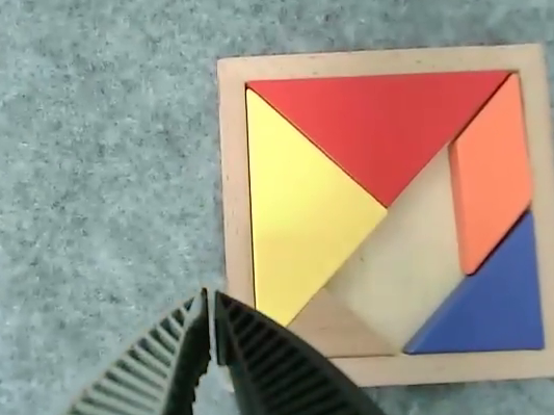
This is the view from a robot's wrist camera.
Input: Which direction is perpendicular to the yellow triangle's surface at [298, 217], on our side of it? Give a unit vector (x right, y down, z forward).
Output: x=0.04, y=-0.15, z=-0.99
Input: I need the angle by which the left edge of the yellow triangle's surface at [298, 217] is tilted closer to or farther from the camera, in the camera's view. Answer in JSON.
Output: {"direction": "closer", "degrees": 5}
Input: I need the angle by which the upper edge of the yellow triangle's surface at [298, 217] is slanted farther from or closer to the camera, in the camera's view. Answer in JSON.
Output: {"direction": "farther", "degrees": 8}
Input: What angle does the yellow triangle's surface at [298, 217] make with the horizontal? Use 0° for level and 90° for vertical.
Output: 0°
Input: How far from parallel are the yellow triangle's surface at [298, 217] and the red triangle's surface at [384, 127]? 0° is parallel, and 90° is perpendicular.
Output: 1°
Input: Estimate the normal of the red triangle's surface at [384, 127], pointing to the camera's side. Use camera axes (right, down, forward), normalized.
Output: x=0.06, y=-0.16, z=-0.99
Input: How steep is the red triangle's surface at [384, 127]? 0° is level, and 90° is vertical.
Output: 1°
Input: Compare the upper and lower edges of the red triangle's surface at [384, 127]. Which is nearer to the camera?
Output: the lower edge
